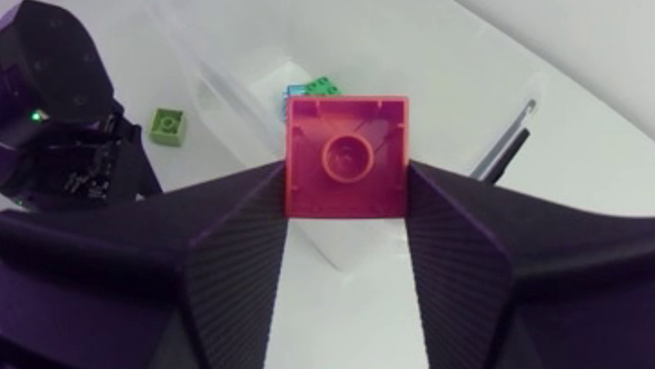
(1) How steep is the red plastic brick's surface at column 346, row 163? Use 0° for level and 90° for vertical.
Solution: 30°
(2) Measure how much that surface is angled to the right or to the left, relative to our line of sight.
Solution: 0°
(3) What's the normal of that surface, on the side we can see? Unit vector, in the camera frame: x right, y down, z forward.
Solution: x=-0.04, y=0.03, z=-1.00
